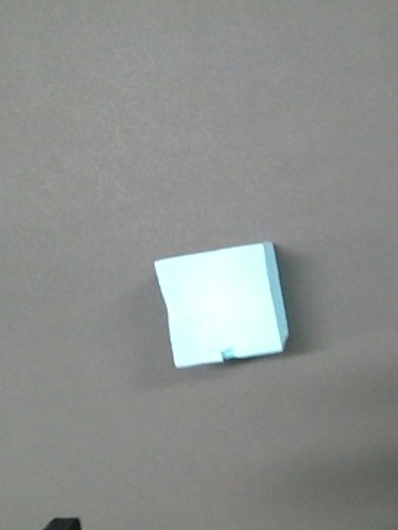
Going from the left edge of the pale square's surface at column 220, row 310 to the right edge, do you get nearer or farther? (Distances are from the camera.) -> Nearer
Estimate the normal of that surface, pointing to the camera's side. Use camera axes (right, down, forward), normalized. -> [-0.18, 0.02, -0.98]
